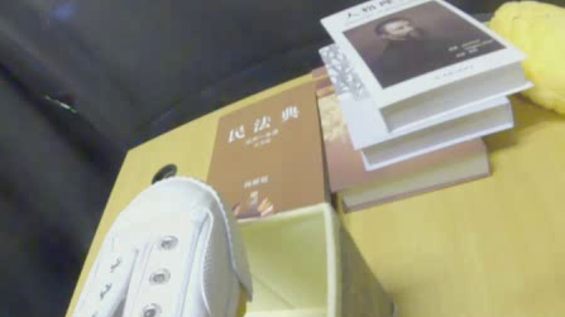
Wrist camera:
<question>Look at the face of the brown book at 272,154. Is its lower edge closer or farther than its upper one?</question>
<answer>closer</answer>
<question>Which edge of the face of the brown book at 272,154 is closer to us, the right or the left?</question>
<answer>right</answer>
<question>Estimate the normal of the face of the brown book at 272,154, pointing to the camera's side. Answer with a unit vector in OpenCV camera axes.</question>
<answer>[-0.50, -0.62, -0.60]</answer>
